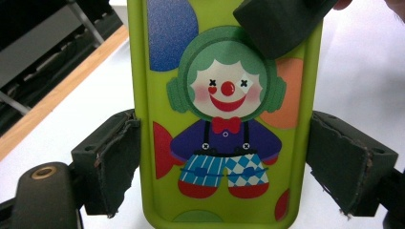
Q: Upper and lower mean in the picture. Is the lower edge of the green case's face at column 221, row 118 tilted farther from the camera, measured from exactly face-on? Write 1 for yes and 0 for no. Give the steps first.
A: Normal (right, down, forward): (0.00, 0.19, -0.98)
Result: 1
